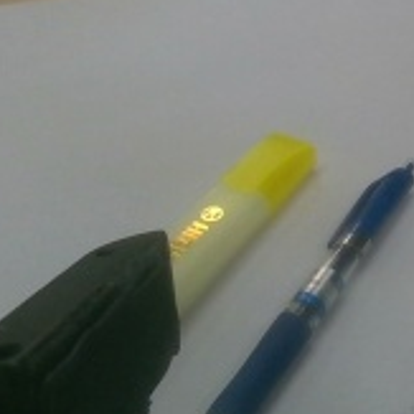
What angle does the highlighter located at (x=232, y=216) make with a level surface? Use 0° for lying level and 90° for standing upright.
2 degrees.
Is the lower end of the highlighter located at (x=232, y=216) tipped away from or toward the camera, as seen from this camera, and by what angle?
Toward the camera by 36 degrees.
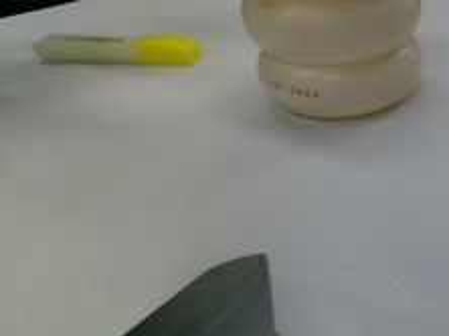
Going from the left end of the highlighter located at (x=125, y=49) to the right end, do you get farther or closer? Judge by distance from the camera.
Closer.
